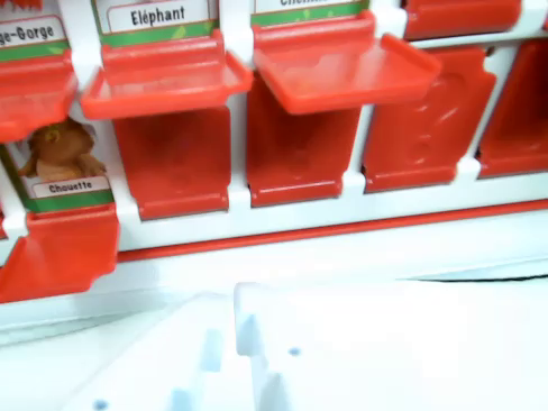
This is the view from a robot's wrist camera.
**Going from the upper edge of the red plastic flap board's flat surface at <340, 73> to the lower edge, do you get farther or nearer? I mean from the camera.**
Nearer

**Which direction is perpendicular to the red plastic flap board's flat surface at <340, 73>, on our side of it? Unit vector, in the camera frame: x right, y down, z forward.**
(0.06, -0.80, -0.59)

